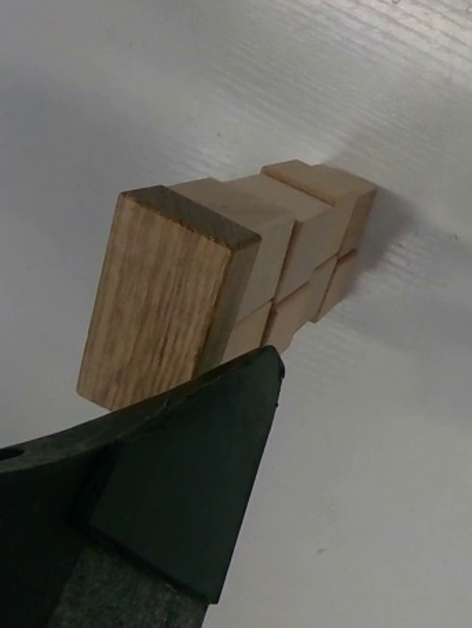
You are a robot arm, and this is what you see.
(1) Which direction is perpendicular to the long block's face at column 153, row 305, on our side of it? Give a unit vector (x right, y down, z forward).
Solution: (-0.48, 0.34, -0.81)
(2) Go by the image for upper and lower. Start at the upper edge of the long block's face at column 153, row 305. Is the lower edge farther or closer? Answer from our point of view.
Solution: farther
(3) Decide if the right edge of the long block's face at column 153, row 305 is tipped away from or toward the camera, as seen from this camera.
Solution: toward
